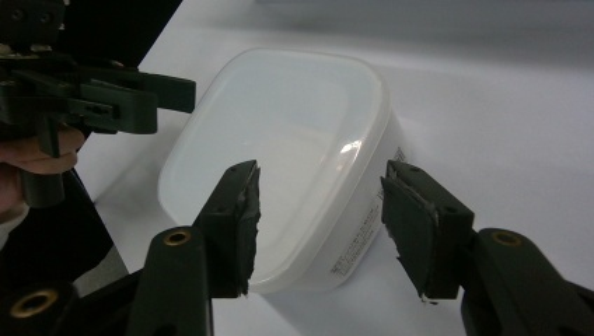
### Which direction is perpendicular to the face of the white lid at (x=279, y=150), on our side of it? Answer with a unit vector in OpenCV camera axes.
[-0.54, -0.37, -0.76]

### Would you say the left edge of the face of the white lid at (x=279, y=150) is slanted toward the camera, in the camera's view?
no

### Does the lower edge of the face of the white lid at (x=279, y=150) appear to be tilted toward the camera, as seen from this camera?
yes

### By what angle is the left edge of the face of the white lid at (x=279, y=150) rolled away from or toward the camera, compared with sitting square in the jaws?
33 degrees away

